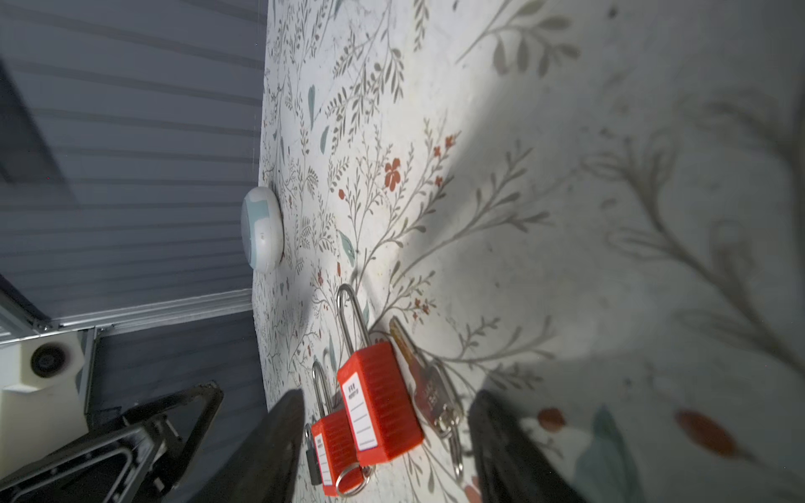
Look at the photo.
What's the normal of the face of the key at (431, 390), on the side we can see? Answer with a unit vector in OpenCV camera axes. x=-0.83, y=0.10, z=-0.54
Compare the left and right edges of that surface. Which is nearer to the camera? Right
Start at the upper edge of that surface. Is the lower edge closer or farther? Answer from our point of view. Farther
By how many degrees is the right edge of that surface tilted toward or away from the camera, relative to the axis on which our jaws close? 60° toward
